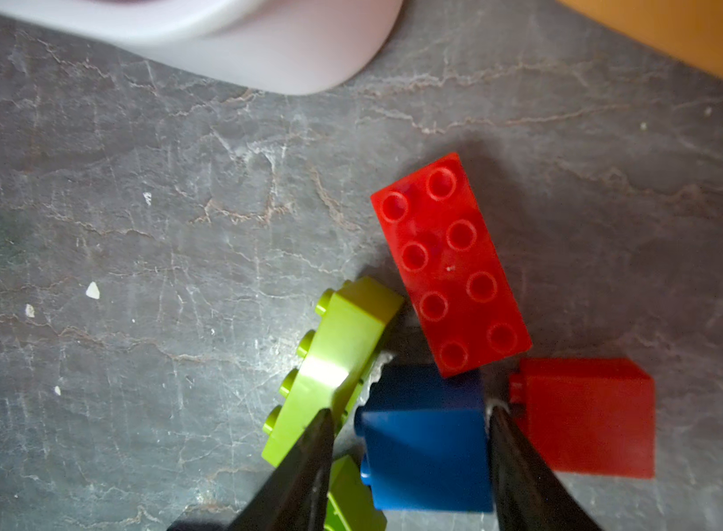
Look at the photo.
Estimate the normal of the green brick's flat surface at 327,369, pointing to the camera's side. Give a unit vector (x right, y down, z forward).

x=-0.32, y=0.15, z=-0.94

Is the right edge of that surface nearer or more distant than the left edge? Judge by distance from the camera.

nearer

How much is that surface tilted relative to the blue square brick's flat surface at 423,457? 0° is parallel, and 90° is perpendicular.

2 degrees

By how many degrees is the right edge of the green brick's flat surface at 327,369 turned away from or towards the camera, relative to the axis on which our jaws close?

11 degrees towards the camera

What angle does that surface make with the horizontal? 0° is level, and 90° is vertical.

2 degrees

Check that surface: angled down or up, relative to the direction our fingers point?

up

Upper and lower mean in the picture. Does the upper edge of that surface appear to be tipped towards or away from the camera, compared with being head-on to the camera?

towards the camera

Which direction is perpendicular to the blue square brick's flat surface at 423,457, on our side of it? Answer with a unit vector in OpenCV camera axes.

x=-0.29, y=0.12, z=-0.95

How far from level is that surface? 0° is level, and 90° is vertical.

3 degrees

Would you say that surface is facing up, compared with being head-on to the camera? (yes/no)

no

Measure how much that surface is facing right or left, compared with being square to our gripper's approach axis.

9 degrees left

